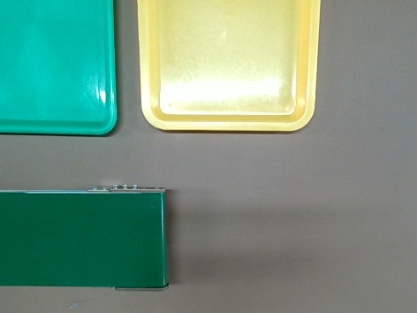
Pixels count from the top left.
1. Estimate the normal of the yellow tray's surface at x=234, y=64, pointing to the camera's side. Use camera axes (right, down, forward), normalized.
[-0.04, 0.06, -1.00]
